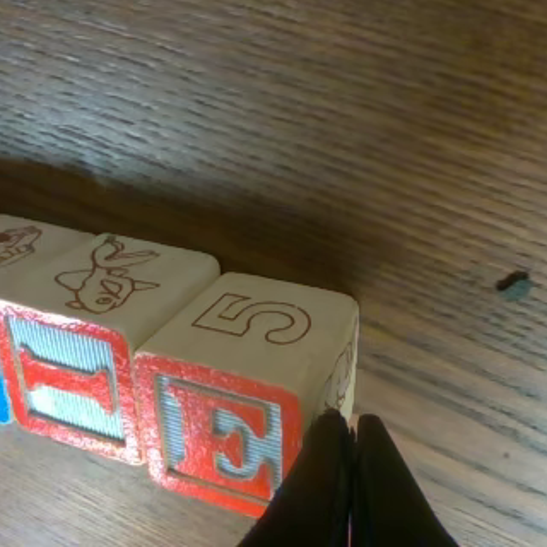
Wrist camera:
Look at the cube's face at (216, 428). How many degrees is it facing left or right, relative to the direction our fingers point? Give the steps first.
Normal (right, down, forward): [-0.39, 0.40, -0.83]
Fingers: [0.13, -0.47, 0.87]
Result: 15 deg left.
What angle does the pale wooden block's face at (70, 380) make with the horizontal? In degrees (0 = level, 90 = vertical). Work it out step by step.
Normal (right, down, forward): [-0.39, 0.40, -0.83]
Up: [-0.41, 0.43, -0.80]
Result: 2 deg.
